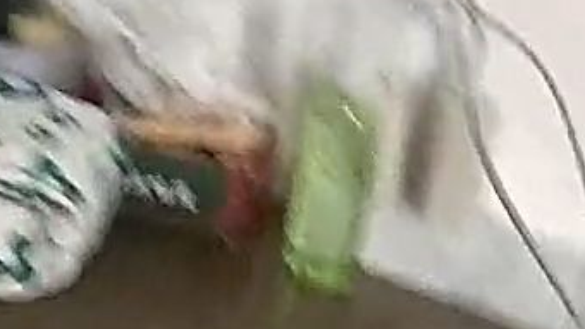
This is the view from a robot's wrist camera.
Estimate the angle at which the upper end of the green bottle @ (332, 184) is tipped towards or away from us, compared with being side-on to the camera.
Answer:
towards us by 3°
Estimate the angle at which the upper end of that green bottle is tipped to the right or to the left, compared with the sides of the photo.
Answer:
to the right by 6°
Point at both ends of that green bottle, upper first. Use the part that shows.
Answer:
(341, 78) and (319, 290)
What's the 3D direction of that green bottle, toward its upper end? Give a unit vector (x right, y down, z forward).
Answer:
[0.15, -0.99, -0.04]
